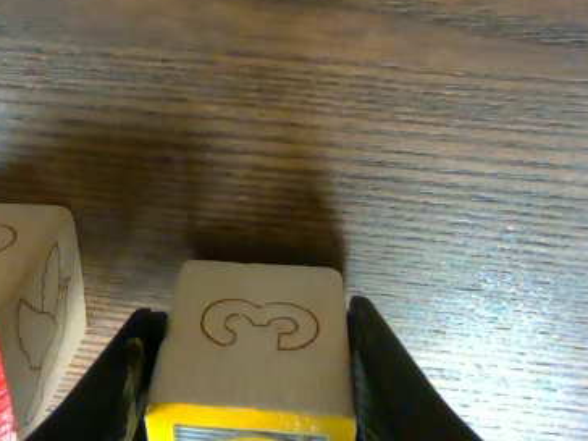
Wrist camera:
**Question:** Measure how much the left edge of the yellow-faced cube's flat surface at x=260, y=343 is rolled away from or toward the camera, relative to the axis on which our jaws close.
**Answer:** away by 1°

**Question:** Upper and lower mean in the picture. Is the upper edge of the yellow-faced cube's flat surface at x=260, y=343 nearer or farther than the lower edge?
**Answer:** farther

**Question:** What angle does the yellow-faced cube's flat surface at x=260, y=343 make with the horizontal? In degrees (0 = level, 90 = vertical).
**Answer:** 80°

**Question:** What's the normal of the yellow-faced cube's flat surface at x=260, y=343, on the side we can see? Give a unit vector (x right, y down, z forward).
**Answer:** [0.05, -0.76, -0.64]

